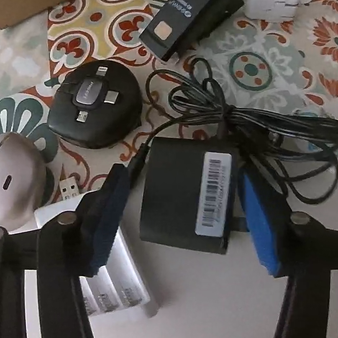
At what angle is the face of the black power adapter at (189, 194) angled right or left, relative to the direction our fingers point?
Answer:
left by 10°
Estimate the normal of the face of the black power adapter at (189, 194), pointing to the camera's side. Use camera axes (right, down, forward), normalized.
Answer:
x=-0.18, y=-0.09, z=-0.98
